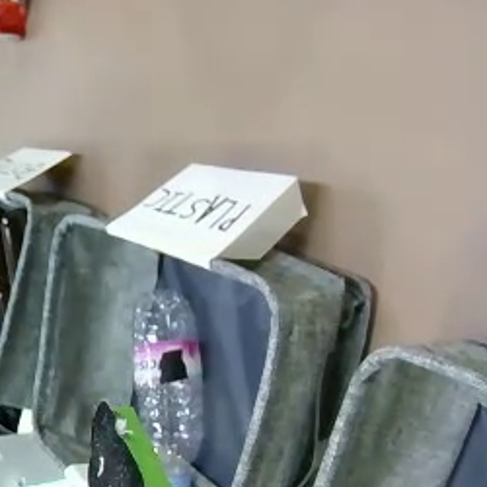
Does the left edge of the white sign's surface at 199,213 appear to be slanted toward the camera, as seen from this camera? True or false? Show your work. Normal (right, down, forward): (-0.32, -0.80, -0.51)
Result: False.
